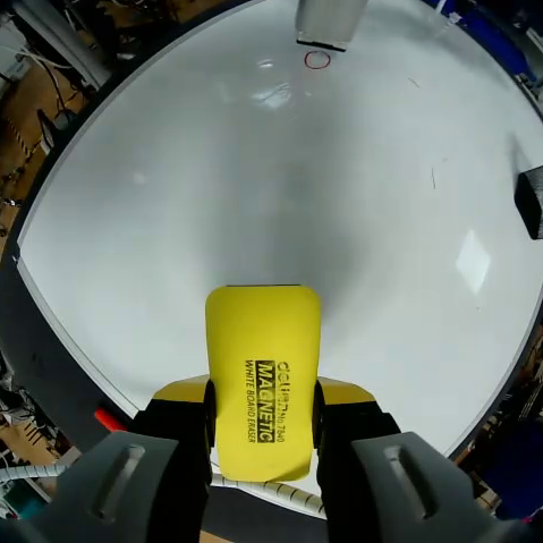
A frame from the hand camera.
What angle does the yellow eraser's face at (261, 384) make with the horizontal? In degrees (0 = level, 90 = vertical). 6°.
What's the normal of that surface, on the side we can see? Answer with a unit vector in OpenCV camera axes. (0.02, -0.09, -1.00)
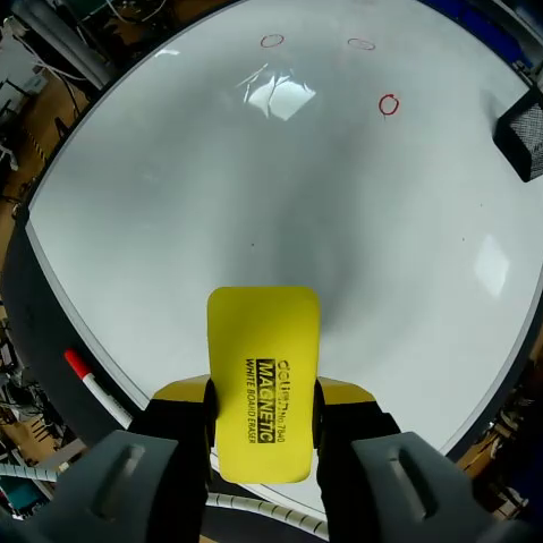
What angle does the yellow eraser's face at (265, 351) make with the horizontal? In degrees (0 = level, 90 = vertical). 11°.
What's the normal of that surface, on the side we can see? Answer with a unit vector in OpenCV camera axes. (0.03, -0.21, -0.98)
